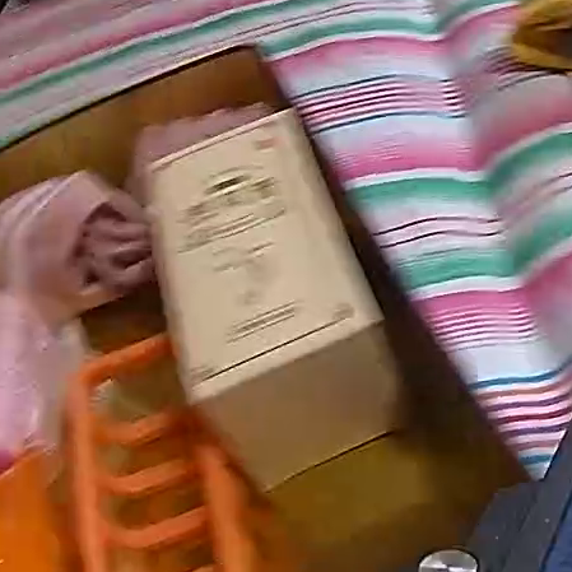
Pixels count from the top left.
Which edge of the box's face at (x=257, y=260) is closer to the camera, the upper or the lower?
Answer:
the lower edge
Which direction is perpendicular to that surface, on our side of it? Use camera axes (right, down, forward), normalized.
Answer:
[-0.24, -0.64, -0.73]
